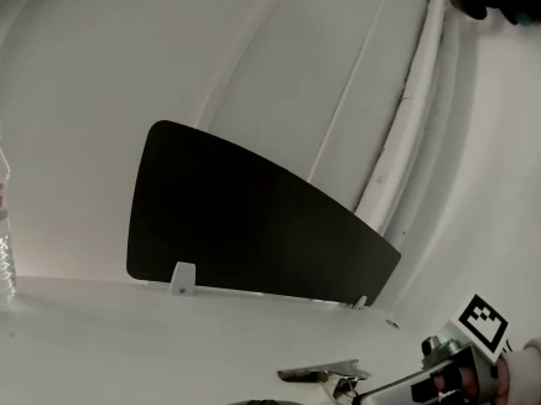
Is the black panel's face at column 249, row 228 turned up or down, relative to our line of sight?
Down.
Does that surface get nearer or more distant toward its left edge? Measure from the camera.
Nearer.
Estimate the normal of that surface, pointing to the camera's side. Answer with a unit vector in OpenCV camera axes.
[0.47, 0.14, -0.87]
